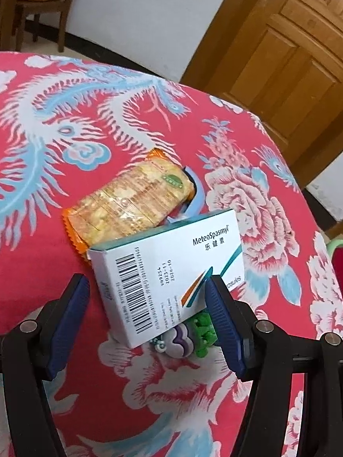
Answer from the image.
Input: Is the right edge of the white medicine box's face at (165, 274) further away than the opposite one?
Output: Yes.
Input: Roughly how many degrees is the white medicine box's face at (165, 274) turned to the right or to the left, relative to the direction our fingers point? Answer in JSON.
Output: {"direction": "right", "degrees": 33}
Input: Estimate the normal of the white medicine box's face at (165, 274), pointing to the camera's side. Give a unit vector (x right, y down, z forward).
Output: x=0.61, y=-0.02, z=-0.79
